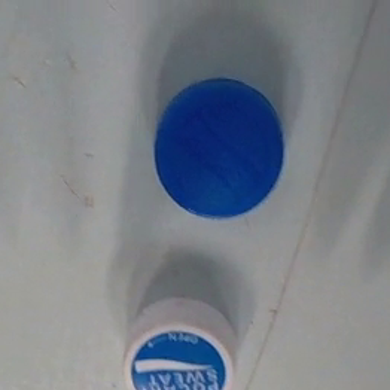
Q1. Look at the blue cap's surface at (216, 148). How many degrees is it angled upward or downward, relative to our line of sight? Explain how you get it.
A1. Normal (right, down, forward): [-0.10, 0.15, -0.98]
Result: down by 5 degrees

